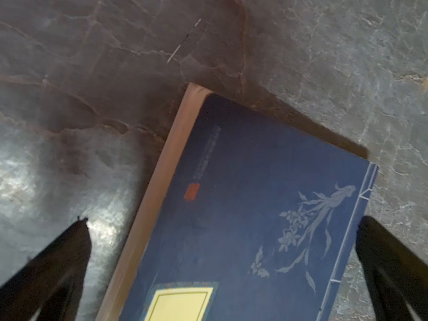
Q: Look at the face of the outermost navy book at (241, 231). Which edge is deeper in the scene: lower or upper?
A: The lower edge
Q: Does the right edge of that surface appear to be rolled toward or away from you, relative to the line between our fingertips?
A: Away from me
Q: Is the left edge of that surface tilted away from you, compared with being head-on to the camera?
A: Nope
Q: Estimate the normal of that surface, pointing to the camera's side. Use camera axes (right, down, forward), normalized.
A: (0.39, 0.32, -0.86)
